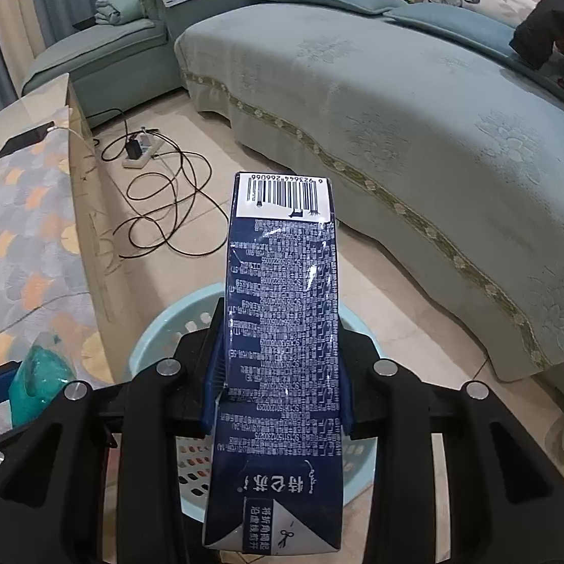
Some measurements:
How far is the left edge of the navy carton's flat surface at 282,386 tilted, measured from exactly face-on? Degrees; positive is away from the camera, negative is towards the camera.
1
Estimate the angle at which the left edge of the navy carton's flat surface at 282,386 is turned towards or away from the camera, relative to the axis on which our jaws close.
2° away
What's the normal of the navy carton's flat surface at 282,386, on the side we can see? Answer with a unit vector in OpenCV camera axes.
(-0.02, -0.31, -0.95)
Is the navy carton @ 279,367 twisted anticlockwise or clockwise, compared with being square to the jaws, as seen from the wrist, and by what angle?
4° clockwise
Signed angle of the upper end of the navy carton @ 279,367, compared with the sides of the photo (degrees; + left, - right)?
-3
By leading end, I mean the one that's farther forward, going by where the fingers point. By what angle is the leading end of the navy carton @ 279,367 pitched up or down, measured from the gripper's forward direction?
48° up
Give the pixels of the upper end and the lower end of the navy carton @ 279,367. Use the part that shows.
289,172 and 267,554
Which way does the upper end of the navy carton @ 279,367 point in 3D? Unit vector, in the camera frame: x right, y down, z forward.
(0.05, -0.95, 0.32)
